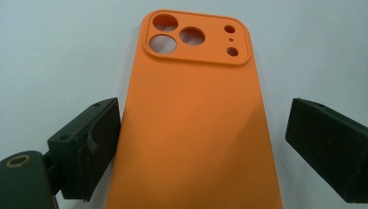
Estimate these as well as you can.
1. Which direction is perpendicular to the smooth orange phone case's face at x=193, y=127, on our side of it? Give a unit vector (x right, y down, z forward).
x=0.10, y=-0.44, z=-0.89
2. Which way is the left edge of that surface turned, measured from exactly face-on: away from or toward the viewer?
toward
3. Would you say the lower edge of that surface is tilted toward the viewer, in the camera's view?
yes
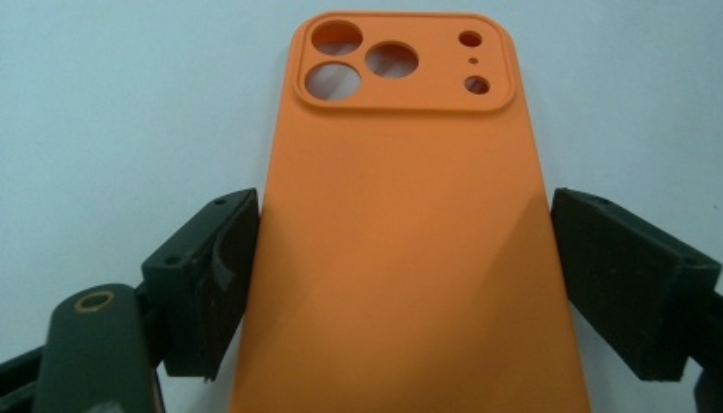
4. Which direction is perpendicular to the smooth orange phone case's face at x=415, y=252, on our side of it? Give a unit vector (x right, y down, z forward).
x=-0.02, y=-0.41, z=-0.91
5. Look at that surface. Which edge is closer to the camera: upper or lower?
lower
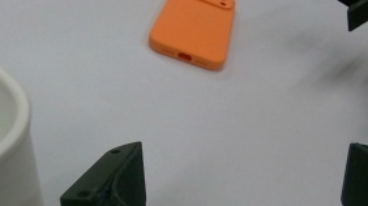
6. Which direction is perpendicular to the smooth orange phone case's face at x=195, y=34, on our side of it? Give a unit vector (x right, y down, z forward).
x=0.21, y=-0.69, z=-0.69
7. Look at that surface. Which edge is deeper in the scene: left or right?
right
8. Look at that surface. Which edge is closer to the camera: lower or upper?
lower
